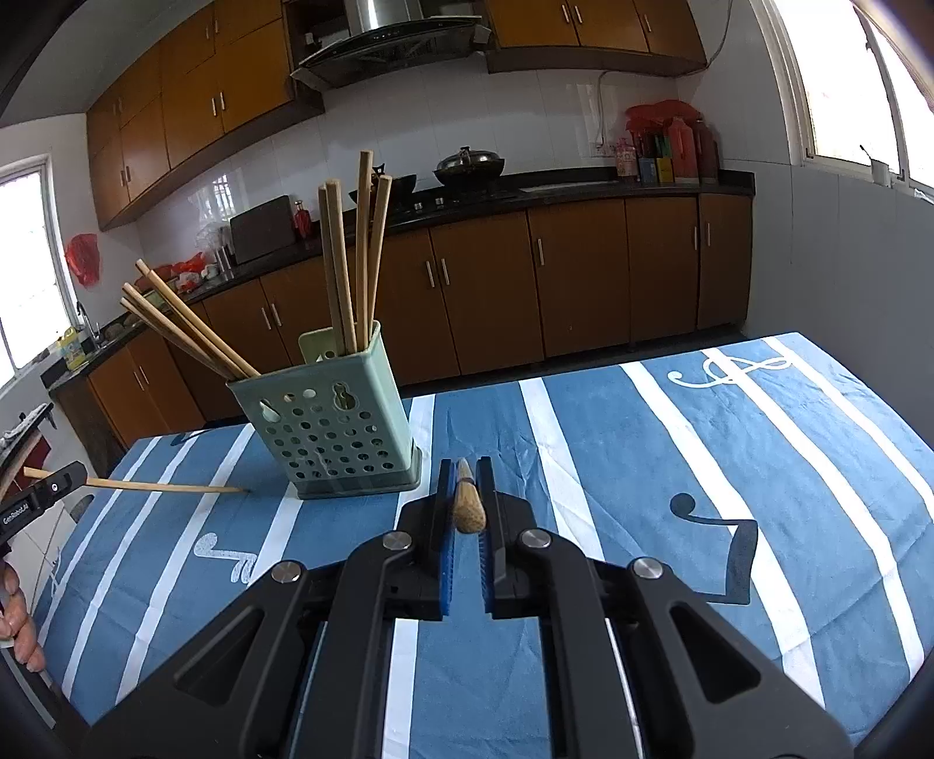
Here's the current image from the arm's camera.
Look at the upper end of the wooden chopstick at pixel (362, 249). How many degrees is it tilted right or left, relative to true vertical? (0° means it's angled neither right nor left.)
Right by 15°
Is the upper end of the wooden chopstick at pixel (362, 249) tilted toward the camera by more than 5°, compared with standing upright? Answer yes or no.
Yes
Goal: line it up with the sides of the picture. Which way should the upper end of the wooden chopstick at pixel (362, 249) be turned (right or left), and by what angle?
Turn it left by 1°
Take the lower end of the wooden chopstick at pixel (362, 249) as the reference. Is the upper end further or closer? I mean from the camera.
Closer
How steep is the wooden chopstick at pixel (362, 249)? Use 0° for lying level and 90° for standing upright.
69°
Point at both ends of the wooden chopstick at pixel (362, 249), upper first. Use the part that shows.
(367, 150) and (362, 350)
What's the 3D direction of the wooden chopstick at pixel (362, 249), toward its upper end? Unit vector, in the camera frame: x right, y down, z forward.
(0.15, -0.76, -0.64)
